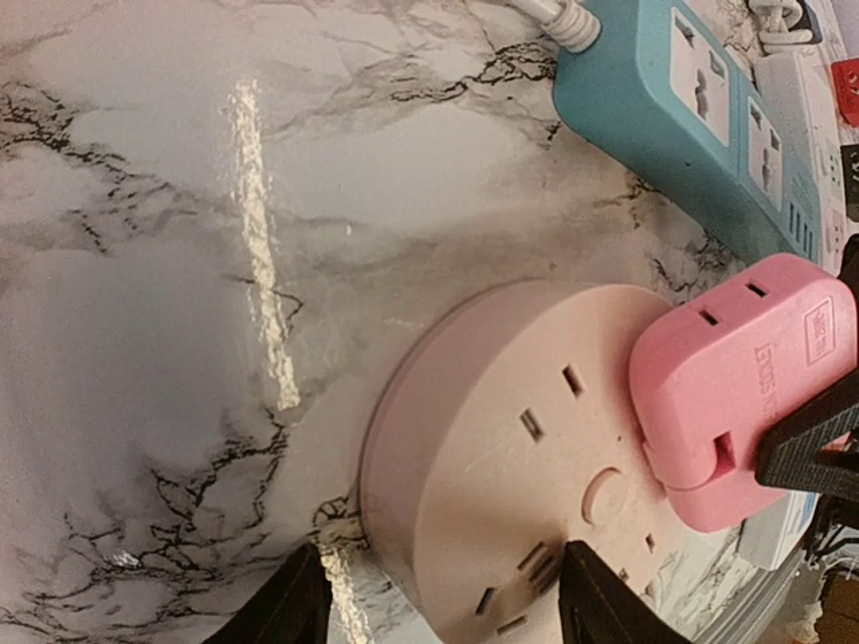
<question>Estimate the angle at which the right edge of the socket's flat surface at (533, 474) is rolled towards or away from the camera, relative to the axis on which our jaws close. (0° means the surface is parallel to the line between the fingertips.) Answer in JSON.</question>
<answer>{"direction": "away", "degrees": 28}</answer>
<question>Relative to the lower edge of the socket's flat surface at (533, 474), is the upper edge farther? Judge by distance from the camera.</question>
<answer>No.</answer>
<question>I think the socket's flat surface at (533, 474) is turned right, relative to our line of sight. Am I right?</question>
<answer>Yes.</answer>
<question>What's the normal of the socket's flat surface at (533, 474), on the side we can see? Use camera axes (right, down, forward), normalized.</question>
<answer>[0.44, 0.07, -0.90]</answer>
